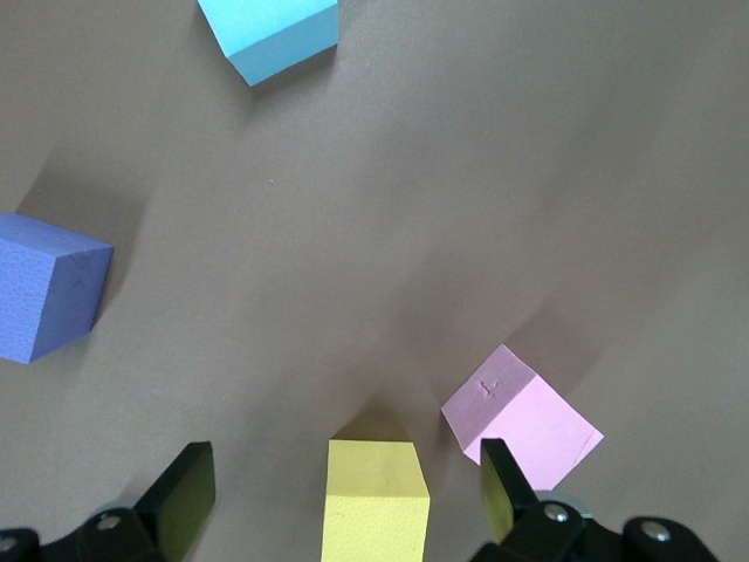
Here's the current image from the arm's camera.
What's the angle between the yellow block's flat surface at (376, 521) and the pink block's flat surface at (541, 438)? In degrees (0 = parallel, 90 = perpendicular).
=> 5 deg
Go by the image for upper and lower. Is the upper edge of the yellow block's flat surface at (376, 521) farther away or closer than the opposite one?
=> closer
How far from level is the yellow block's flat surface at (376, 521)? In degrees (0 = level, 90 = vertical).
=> 4 deg
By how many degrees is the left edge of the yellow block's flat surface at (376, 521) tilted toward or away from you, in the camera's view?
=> 6 deg toward
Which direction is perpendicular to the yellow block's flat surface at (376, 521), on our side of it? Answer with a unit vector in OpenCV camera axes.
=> [0.08, 0.10, -0.99]
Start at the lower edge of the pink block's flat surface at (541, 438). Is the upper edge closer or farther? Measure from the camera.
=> closer
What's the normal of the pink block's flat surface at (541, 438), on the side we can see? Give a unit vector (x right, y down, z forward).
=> [0.05, 0.19, -0.98]
